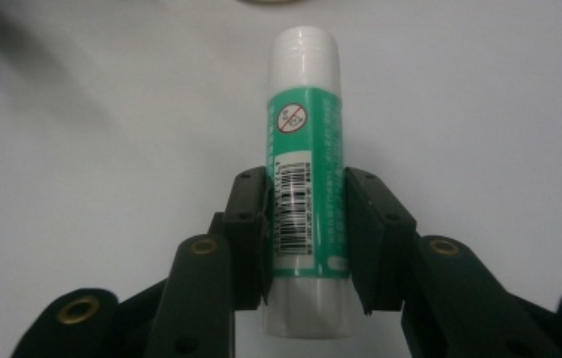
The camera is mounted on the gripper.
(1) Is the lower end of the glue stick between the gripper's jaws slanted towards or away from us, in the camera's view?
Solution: Towards.
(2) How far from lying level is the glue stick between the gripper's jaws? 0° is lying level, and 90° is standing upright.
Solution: 5°.
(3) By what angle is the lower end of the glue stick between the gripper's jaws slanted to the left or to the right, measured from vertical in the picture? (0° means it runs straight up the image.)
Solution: Right by 3°.
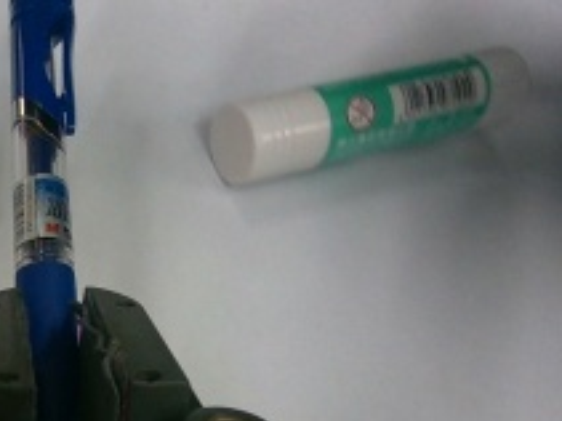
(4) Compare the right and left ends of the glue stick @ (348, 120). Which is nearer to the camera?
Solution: Left.
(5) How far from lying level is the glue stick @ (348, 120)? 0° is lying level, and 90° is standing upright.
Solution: 2°.
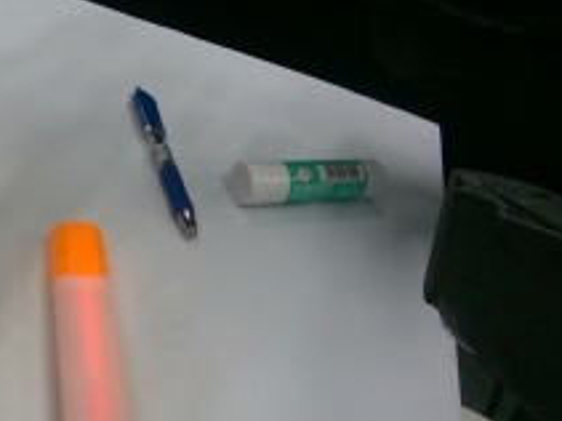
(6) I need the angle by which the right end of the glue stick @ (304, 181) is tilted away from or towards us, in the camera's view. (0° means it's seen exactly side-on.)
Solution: Away by 36°.
